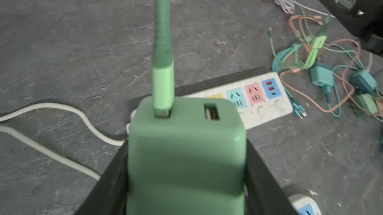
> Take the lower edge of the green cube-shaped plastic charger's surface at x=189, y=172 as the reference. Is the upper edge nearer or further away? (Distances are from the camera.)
nearer
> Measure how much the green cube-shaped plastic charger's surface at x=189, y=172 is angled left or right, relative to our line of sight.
0 deg
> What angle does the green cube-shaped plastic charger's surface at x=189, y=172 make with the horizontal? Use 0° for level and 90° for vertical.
39 deg
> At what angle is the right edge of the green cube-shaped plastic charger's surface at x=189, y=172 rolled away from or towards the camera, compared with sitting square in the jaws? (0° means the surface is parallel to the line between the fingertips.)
towards by 1 deg
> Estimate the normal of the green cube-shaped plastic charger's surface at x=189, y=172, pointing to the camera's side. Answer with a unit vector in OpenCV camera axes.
(0.01, 0.42, -0.91)
